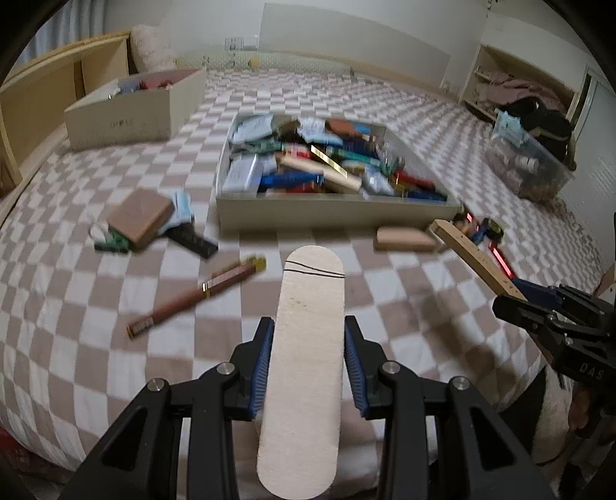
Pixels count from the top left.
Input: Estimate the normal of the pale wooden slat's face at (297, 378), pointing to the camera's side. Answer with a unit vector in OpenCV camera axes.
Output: x=0.05, y=-0.67, z=-0.74
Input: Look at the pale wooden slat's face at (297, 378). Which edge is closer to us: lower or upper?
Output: lower
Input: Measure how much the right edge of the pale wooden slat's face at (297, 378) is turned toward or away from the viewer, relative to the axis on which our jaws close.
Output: away by 2 degrees
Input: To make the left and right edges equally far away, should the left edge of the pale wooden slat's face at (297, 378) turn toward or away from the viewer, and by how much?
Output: turn it away from the viewer by 1 degree
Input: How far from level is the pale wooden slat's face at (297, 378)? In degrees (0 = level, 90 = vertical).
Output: 7 degrees
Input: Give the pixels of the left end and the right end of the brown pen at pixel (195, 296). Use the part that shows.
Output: (126, 334) and (266, 259)
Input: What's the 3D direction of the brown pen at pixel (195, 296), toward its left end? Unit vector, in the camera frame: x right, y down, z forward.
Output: x=-0.73, y=0.39, z=-0.57
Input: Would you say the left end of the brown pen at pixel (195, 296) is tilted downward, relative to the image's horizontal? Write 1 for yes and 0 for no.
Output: 1
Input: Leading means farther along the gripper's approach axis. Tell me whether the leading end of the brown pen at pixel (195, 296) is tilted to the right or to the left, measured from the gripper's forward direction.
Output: right
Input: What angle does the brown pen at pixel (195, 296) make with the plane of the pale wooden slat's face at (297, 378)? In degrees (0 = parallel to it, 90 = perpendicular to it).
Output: 7 degrees
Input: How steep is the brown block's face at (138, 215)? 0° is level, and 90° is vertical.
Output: 5 degrees
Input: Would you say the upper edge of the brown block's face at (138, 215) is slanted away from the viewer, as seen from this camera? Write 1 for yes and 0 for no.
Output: 1
